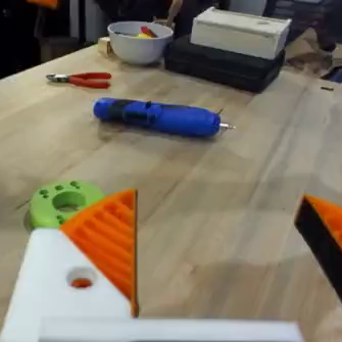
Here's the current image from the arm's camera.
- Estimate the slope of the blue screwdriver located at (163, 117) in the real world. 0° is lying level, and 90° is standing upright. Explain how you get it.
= Ends: left (94, 106); right (233, 129)
Axis, right to left (right, down, forward): (-0.98, -0.19, 0.10)
Up: (0.12, -0.83, -0.54)
Result: 1 degree
